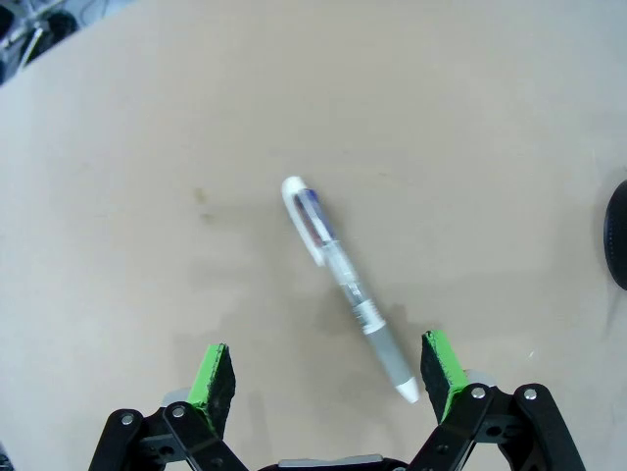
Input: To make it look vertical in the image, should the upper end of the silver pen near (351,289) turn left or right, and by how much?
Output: turn it 31° right
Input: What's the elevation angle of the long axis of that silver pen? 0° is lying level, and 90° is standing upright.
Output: 3°
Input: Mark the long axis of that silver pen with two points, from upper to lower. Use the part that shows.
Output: (286,179) and (416,400)
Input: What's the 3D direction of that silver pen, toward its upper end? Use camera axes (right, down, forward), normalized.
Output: (-0.51, -0.86, 0.08)
